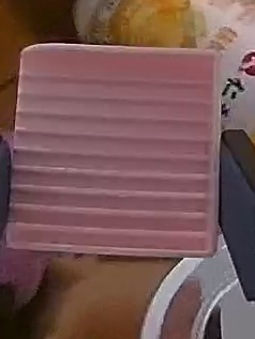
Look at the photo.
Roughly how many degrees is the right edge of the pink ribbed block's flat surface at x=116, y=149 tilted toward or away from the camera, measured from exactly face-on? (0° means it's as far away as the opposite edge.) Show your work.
Normal (right, down, forward): [-0.07, -0.13, -0.99]
Result: 5 deg toward
